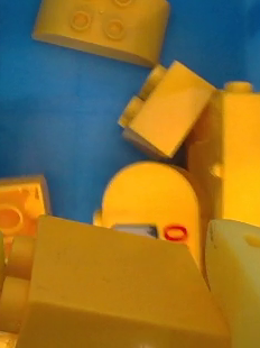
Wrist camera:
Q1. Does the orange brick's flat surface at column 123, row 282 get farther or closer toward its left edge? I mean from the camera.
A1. Closer.

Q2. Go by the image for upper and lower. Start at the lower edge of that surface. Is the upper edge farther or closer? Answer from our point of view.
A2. Farther.

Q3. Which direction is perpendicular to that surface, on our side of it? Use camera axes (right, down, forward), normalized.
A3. x=0.24, y=-0.90, z=-0.36

